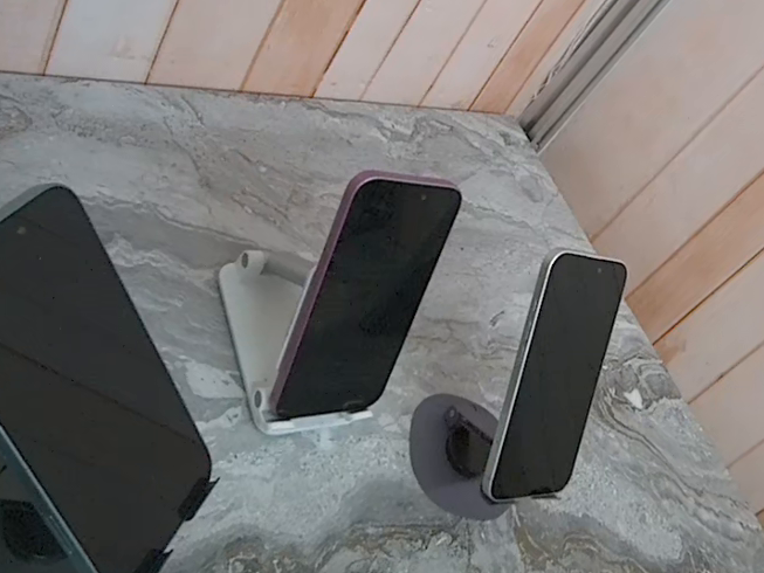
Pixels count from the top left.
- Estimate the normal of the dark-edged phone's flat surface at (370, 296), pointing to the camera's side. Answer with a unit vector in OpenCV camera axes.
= [0.48, 0.57, -0.67]
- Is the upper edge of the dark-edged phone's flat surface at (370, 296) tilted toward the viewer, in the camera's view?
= Yes.
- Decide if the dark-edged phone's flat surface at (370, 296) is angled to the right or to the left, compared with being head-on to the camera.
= Right.
